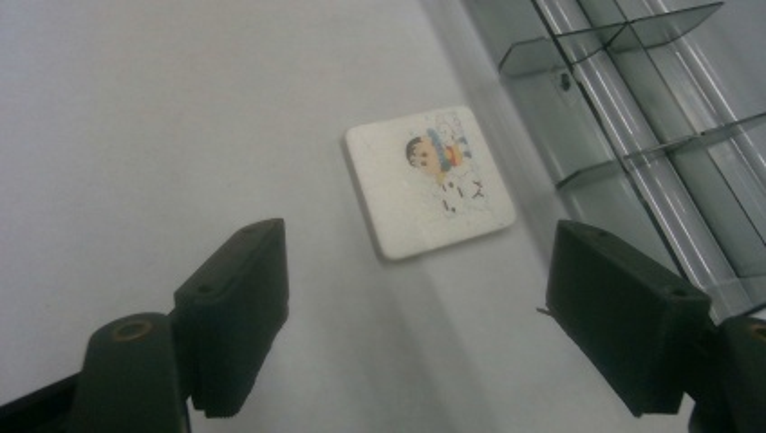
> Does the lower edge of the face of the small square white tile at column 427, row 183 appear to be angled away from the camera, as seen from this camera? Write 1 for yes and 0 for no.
0
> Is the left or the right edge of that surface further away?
Right.
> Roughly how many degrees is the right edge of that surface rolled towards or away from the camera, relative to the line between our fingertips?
8 deg away.
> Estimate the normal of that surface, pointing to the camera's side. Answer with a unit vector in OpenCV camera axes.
(0.15, -0.29, -0.94)
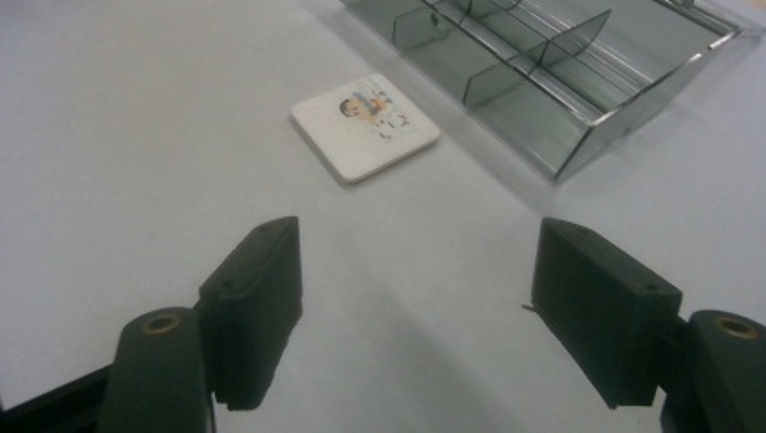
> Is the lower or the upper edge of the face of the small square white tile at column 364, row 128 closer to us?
Lower.
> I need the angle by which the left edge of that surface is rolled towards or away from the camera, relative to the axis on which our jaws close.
4 deg towards.
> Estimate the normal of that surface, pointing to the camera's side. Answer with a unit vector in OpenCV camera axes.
(0.08, -0.54, -0.84)
